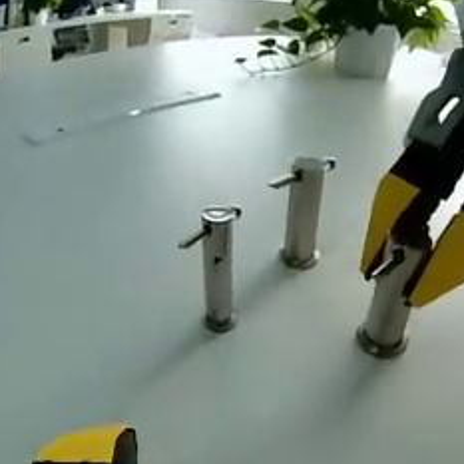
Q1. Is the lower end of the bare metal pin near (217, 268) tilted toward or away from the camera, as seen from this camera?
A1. Away.

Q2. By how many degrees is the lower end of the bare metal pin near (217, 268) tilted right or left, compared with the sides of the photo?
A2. Right by 2 deg.

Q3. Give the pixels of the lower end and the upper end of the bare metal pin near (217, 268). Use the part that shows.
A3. (221, 331) and (216, 206)

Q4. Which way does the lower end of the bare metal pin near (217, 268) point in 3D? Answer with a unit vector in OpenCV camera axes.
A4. (0.00, 0.84, 0.54)

